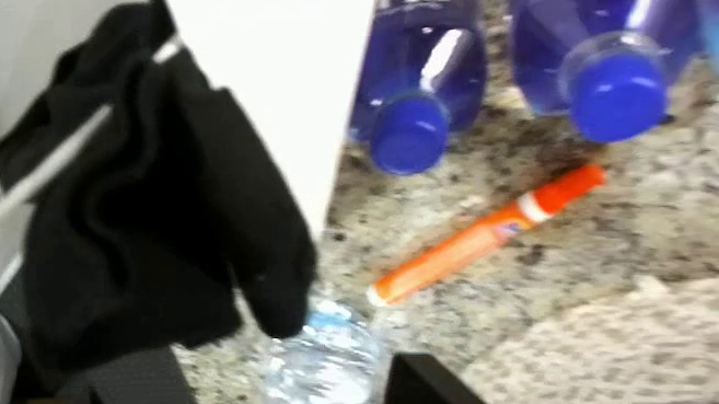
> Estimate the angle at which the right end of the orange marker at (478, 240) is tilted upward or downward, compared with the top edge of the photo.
up by 30 deg
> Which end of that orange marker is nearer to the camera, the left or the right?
right
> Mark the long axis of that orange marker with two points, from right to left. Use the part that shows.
(601, 169) and (370, 302)
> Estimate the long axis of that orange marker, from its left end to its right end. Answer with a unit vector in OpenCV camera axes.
(0.72, -0.53, -0.44)
